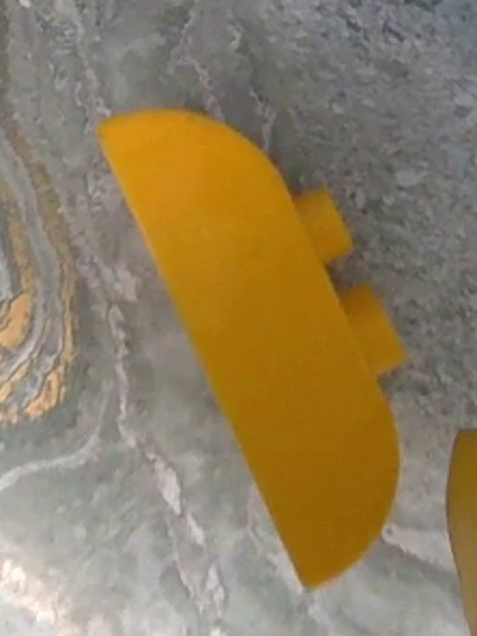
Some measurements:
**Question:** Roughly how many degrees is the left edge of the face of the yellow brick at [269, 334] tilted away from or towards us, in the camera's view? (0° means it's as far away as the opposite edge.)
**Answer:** away by 2°

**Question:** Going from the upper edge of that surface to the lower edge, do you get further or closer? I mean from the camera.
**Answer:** further

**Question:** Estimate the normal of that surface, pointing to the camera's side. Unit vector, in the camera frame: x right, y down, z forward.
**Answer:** (-0.07, 0.15, -0.99)

